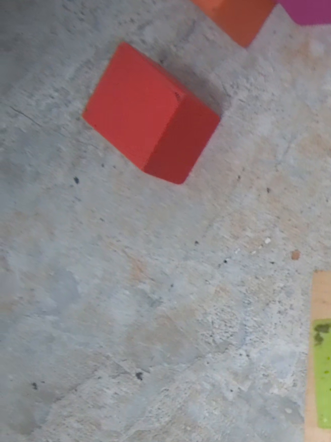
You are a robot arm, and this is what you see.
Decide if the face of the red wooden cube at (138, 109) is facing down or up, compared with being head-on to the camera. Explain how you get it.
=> Normal (right, down, forward): [-0.74, -0.16, -0.65]
Result: up
